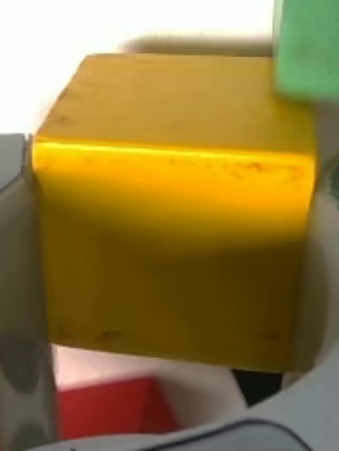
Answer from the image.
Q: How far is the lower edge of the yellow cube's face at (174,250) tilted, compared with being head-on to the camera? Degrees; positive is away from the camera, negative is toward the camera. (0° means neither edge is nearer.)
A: 31
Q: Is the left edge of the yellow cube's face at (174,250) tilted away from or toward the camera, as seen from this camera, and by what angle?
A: 8 degrees away
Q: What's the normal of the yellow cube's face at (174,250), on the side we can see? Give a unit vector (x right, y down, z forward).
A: x=-0.12, y=0.49, z=-0.87
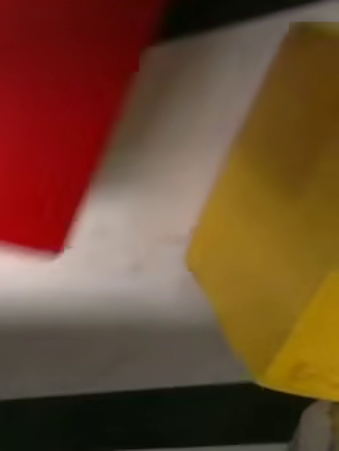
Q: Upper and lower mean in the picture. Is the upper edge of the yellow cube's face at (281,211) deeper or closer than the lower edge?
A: deeper
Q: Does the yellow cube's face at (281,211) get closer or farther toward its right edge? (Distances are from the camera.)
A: closer
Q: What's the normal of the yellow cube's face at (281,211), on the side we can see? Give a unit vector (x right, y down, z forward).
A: x=-0.90, y=-0.19, z=-0.39
